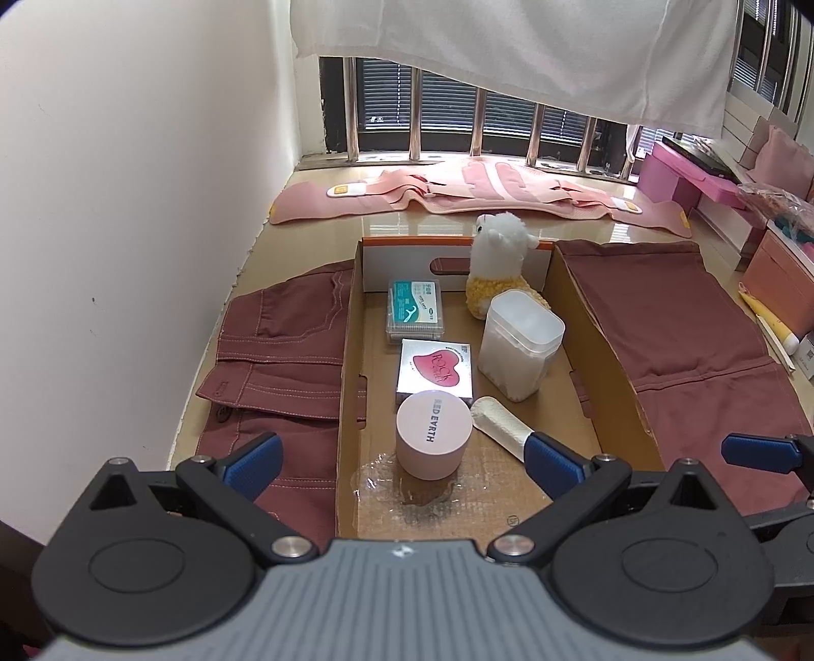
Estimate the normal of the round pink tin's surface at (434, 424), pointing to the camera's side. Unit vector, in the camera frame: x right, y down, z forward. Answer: [0.04, -0.68, -0.73]
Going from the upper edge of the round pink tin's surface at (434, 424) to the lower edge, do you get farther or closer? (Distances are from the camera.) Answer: Closer.
